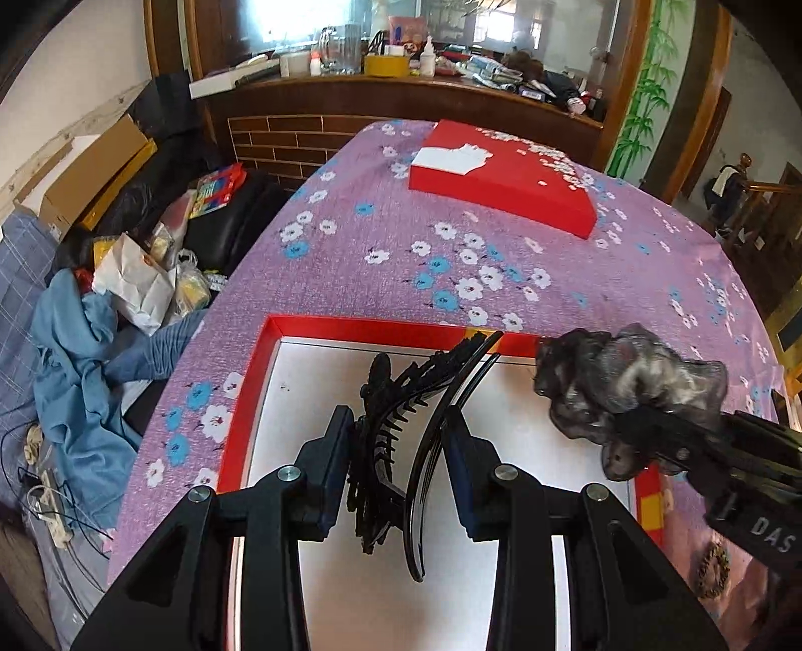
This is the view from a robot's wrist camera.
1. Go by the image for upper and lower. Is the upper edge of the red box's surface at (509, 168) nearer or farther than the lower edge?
Farther.
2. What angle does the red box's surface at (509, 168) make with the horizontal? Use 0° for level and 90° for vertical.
2°.
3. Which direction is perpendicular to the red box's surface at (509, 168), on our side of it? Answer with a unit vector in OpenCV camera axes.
x=0.06, y=-0.57, z=-0.82
